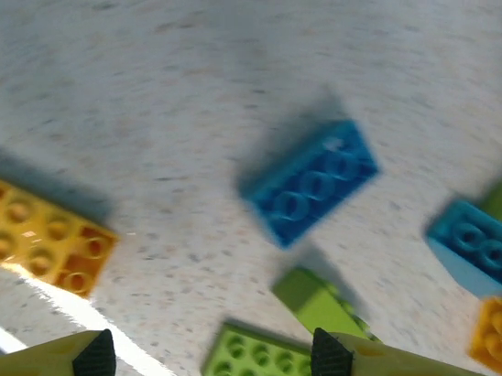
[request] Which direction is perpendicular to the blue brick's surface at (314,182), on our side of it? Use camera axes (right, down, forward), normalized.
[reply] x=0.36, y=0.12, z=-0.93
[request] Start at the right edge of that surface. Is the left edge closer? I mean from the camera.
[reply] Yes.
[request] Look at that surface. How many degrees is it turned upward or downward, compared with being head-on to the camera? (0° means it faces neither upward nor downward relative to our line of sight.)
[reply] Down by 7 deg.
